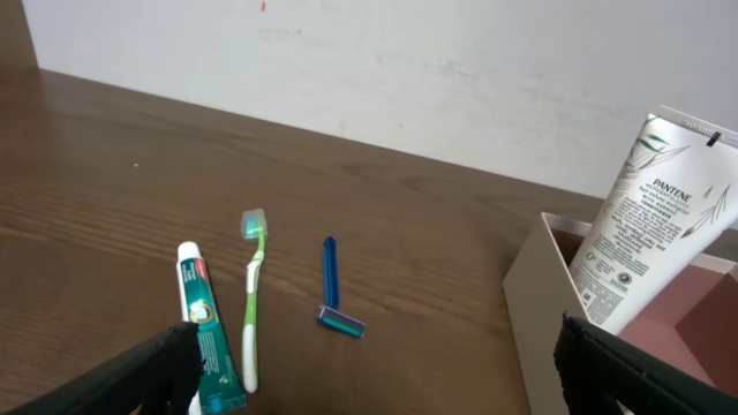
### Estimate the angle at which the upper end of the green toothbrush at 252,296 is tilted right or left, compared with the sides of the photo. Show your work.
Ends: upper 258,209; lower 246,393
Result: 4° right

